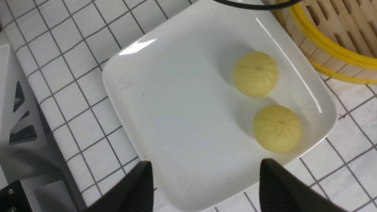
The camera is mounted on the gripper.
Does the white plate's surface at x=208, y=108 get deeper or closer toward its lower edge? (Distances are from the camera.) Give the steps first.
Normal (right, down, forward): (-0.20, -0.20, -0.96)
Result: closer
